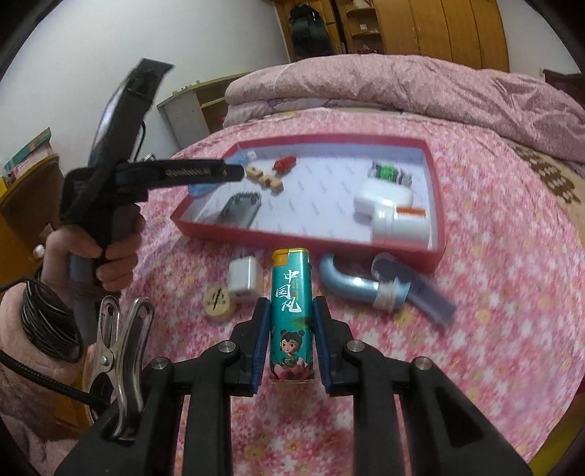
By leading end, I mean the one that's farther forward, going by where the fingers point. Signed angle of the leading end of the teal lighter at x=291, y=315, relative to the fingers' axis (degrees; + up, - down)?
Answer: 41
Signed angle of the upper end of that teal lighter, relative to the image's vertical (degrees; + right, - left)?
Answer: 0
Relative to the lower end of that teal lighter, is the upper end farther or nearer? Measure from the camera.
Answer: farther
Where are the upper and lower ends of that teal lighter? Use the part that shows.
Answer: x=291, y=248 and x=291, y=381
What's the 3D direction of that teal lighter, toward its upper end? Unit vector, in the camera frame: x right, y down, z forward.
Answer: x=-0.01, y=-0.81, z=0.59
